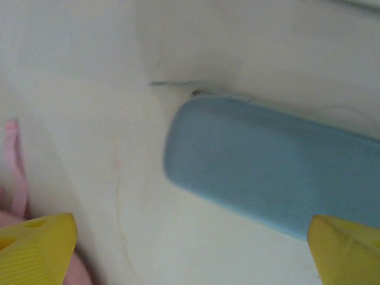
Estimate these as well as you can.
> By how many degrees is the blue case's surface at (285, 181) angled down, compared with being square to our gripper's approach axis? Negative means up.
-24
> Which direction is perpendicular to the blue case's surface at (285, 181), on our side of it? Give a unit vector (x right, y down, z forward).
(-0.35, 0.04, -0.94)
